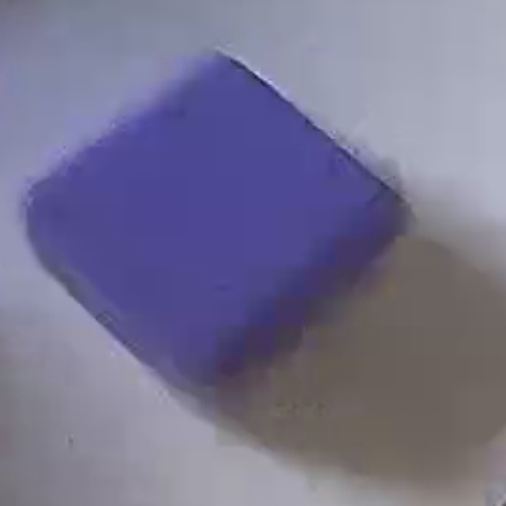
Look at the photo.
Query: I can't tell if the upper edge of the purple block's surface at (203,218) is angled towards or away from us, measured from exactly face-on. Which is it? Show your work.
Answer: Normal (right, down, forward): [0.06, -0.37, -0.93]
Result: away from us
